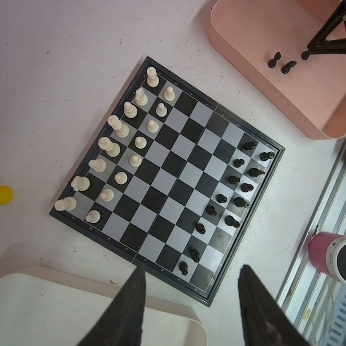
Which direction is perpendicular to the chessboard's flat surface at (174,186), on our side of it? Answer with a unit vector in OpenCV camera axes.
[0.04, -0.05, -1.00]
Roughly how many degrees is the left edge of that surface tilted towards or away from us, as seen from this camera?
Towards by 3°
